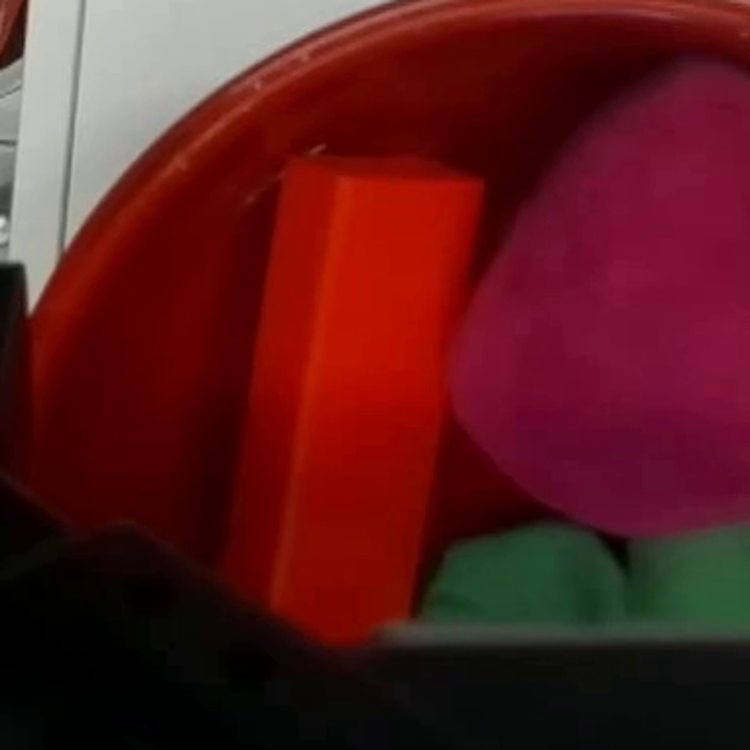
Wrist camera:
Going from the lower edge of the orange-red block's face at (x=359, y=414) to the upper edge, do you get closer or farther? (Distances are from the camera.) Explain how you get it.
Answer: Normal (right, down, forward): [0.50, 0.32, -0.81]
Result: closer
